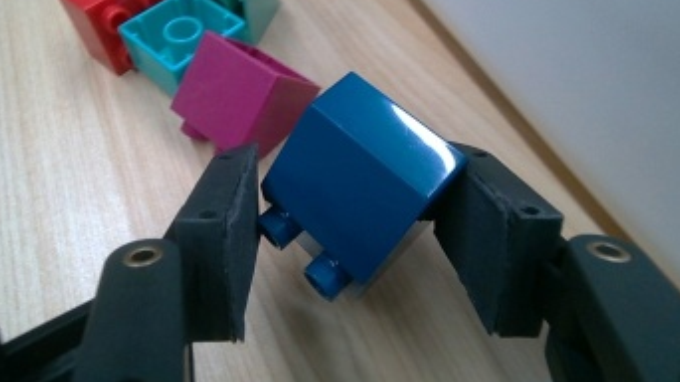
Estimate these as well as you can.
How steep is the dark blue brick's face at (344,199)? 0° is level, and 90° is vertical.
46°
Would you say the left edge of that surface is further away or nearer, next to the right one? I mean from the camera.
further away
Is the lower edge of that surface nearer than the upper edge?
no
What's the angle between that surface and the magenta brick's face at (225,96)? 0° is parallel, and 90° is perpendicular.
4°
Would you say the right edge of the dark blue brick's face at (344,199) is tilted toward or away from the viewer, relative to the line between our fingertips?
toward the viewer
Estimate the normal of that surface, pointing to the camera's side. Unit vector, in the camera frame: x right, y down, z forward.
(-0.41, 0.16, -0.90)
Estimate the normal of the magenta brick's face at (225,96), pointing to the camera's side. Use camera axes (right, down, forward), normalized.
(-0.38, 0.10, -0.92)
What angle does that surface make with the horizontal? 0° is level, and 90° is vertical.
43°
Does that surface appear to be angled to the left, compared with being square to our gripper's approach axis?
yes
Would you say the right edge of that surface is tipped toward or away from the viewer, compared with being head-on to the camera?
toward the viewer
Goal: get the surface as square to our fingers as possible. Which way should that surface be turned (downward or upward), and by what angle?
turn it downward by 17°
